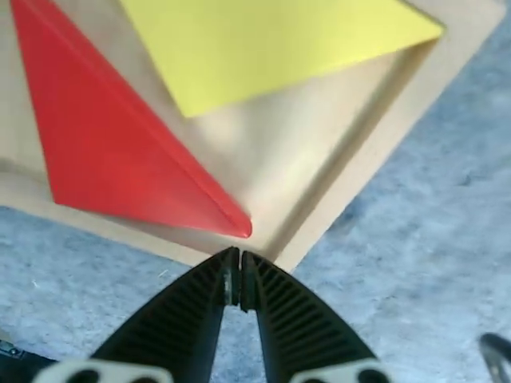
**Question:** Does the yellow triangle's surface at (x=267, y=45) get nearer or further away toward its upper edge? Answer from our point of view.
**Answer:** nearer

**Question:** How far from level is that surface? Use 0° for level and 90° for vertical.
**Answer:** 2°

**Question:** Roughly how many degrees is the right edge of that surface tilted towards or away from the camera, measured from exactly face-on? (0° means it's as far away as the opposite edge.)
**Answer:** 0°

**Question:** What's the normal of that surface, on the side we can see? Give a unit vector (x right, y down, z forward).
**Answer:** (-0.03, 0.63, -0.78)

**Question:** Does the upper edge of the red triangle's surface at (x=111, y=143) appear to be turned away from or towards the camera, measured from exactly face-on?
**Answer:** towards

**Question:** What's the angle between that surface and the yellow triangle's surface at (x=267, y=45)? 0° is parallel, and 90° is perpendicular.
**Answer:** 0°

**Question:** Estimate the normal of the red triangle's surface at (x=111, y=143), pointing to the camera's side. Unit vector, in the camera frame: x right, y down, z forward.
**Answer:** (-0.04, 0.63, -0.78)

